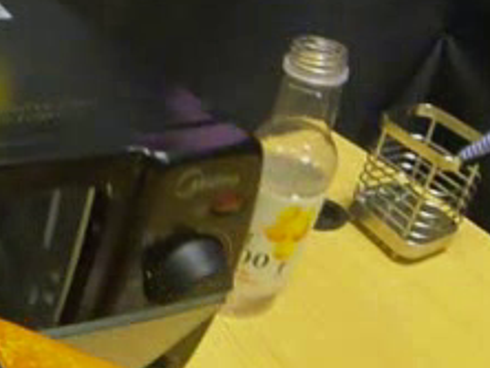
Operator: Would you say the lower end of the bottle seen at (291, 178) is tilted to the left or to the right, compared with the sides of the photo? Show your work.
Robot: Ends: lower (245, 316); upper (320, 36)
Result: to the left
